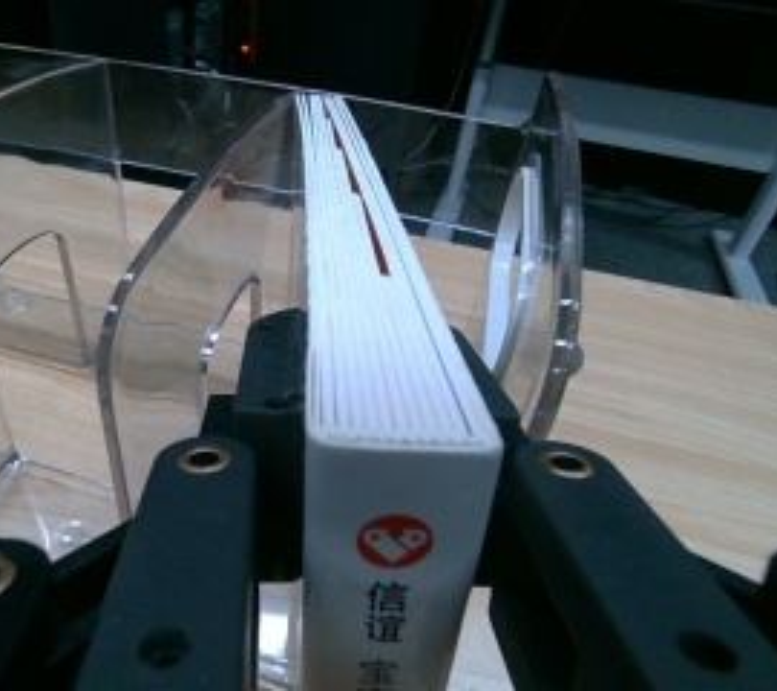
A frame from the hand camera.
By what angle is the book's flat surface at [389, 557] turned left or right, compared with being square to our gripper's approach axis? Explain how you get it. Normal (right, down, forward): [0.13, 0.48, -0.87]
Fingers: [-0.14, -0.31, 0.94]
Result: 0 degrees.
